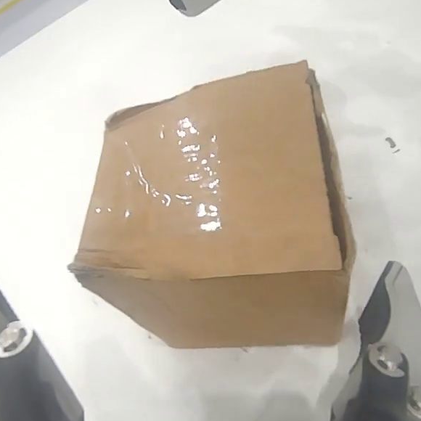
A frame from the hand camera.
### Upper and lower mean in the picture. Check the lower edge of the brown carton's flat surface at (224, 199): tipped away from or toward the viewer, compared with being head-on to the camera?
toward the viewer

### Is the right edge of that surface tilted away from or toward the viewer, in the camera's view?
toward the viewer

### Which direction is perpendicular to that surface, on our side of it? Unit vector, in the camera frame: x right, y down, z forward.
[-0.26, -0.50, -0.83]

